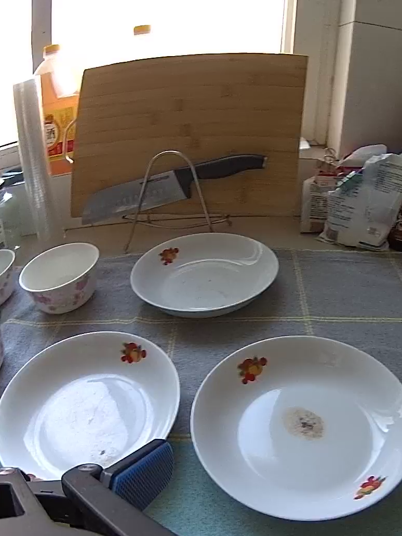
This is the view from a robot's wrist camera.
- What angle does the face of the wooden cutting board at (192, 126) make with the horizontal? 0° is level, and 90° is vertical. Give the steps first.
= Normal (right, down, forward): x=-0.21, y=0.16, z=-0.96
Up: x=-0.08, y=-0.85, z=-0.52
Result: 68 degrees
